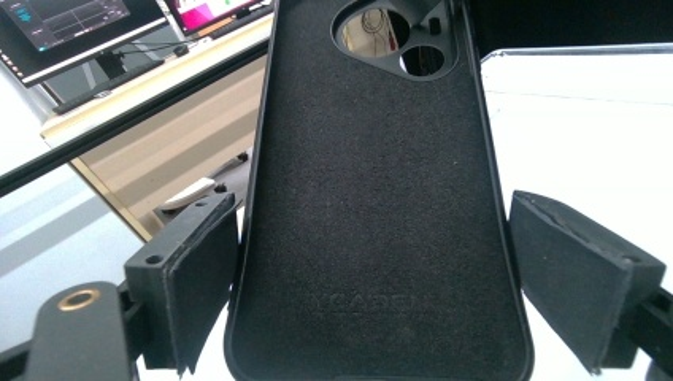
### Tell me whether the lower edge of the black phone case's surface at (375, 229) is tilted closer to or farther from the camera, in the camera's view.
Closer to the camera

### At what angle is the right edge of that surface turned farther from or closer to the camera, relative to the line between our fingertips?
Closer to the camera by 3°

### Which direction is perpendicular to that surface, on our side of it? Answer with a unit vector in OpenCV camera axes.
[-0.05, -0.41, -0.91]

